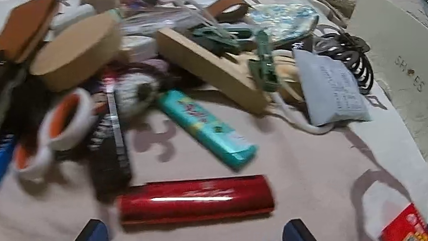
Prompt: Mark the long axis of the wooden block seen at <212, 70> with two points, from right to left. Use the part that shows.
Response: <267, 108> and <155, 36>

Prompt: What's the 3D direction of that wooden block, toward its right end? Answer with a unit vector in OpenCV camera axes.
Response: (0.83, 0.54, 0.11)

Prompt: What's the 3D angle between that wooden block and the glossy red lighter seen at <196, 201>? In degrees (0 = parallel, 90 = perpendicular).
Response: 34°

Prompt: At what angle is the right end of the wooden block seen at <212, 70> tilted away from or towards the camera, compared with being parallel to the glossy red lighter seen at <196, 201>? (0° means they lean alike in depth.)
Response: Towards by 13°

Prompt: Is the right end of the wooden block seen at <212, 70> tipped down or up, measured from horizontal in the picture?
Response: Down

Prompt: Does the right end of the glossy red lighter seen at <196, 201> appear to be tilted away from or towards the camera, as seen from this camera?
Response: Away

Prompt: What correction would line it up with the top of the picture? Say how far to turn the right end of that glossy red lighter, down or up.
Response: Turn it down by 4°

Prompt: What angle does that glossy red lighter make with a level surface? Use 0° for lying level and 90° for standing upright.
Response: 2°

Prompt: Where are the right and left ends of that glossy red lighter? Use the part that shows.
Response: <273, 194> and <118, 205>

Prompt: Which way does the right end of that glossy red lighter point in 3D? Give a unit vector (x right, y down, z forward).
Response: (0.97, -0.02, 0.23)

